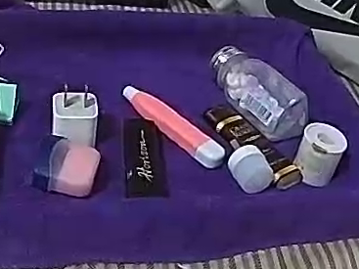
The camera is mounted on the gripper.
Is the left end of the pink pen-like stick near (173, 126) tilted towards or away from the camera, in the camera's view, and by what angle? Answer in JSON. {"direction": "away", "degrees": 29}
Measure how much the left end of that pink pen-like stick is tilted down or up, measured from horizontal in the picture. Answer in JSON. {"direction": "up", "degrees": 38}
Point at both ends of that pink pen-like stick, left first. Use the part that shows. (124, 88) and (222, 164)
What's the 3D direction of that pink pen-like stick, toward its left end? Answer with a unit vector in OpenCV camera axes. (-0.70, -0.55, 0.46)
